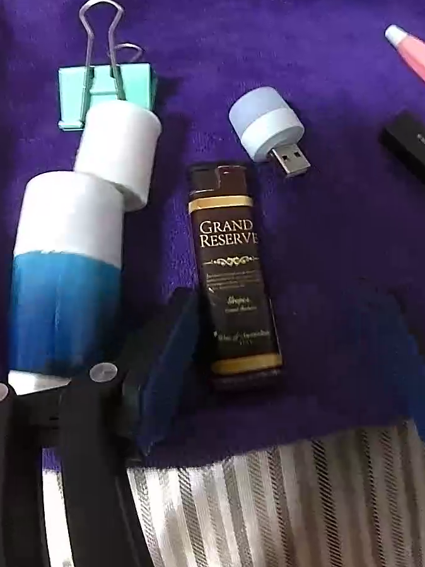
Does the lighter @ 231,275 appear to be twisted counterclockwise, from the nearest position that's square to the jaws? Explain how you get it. Ends: upper 214,162; lower 253,388
Axis, lower to upper (right, down, forward): x=-0.15, y=-0.97, z=0.21
Fingers: x=0.18, y=-0.47, z=0.87
Result: yes
